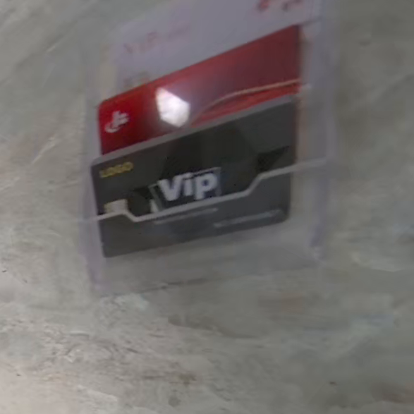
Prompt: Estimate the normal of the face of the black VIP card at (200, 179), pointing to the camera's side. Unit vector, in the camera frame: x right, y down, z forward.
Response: (0.00, 0.39, -0.92)

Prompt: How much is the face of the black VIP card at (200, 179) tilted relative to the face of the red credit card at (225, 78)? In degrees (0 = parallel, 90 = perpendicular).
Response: 37°

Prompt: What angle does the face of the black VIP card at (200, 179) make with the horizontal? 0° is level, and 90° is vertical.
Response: 62°

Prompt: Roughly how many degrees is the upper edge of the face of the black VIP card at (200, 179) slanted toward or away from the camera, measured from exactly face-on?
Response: toward by 21°

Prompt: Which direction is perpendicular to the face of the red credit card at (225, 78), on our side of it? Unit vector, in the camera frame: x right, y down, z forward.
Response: (-0.09, -0.24, -0.97)

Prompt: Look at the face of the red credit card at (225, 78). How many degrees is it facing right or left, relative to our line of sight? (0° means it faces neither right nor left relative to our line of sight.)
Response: left by 7°

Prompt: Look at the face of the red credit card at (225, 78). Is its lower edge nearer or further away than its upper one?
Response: nearer

